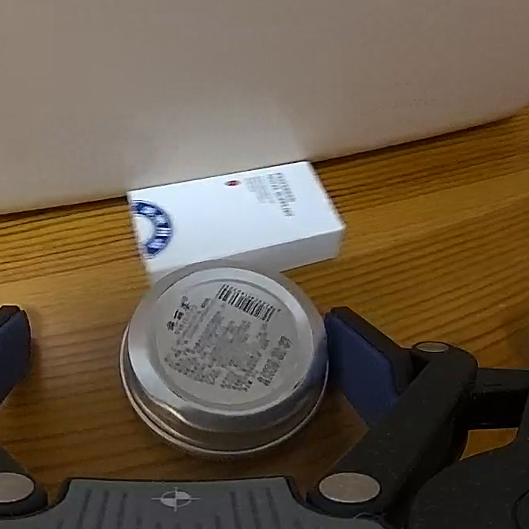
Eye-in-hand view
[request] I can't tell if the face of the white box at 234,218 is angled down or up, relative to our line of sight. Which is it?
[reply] Up
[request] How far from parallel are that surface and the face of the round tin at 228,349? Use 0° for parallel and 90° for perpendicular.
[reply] 5 degrees
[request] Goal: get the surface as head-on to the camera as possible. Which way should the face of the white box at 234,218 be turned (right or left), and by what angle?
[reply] Turn it 5 degrees left
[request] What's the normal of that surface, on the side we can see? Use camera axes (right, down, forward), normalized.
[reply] (0.10, -0.57, -0.81)
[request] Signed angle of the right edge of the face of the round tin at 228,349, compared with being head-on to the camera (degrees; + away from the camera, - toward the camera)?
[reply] 5
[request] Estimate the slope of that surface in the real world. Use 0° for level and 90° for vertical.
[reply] 5 degrees
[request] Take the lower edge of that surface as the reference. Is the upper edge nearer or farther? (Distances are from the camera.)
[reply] Farther
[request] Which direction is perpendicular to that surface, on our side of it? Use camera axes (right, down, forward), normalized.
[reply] (0.13, -0.50, -0.86)
